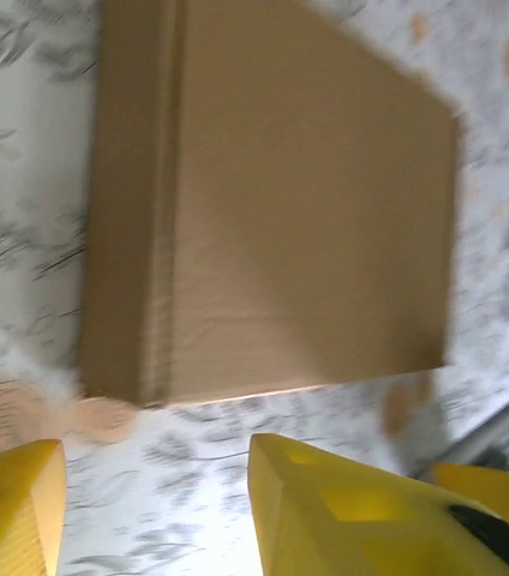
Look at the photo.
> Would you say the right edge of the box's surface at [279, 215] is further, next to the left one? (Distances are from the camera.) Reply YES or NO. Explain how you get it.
Normal (right, down, forward): x=0.76, y=0.02, z=-0.65
Result: YES
